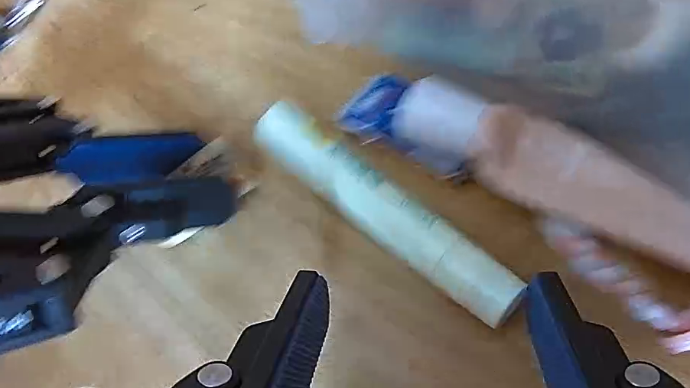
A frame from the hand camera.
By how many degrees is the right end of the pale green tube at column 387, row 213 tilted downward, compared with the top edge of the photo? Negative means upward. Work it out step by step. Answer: Ends: right column 514, row 310; left column 263, row 113
Result: 38
